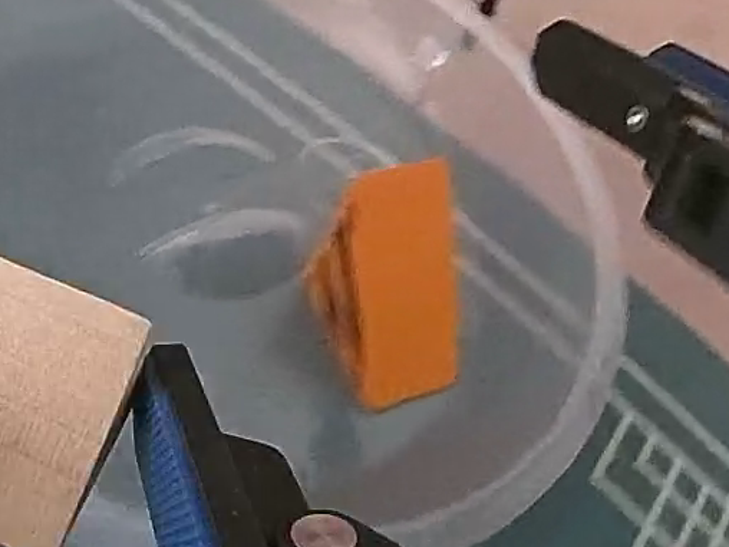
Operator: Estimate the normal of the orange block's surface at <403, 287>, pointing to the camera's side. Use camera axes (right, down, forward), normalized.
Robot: x=0.54, y=0.12, z=-0.83
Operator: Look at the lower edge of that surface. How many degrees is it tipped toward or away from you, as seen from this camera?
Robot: 10° away from me.
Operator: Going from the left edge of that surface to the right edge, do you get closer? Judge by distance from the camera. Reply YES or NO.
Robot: NO
